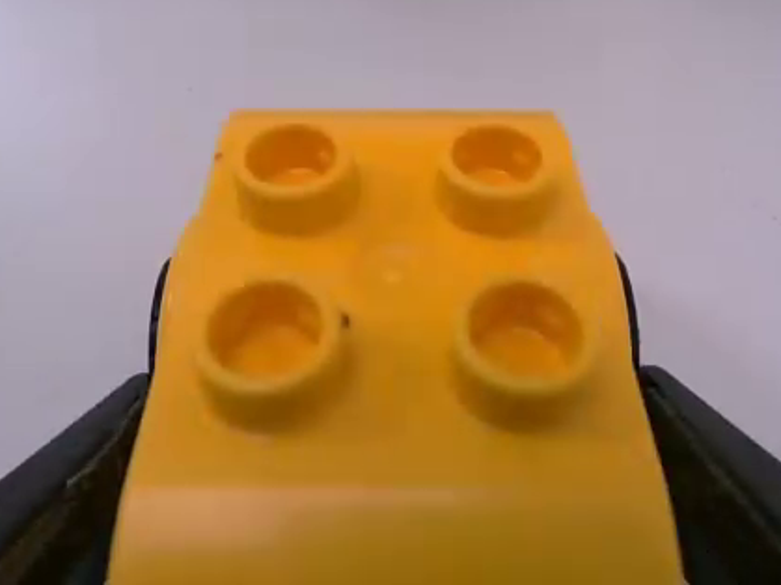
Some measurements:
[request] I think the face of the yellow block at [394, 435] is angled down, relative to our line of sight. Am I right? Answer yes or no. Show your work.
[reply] Normal (right, down, forward): [0.06, -0.56, -0.82]
Result: no
